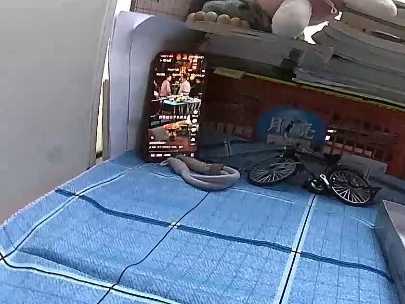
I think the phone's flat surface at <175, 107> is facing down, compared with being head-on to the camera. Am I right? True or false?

False

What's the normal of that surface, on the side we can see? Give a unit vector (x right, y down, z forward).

(0.12, -0.08, -0.99)

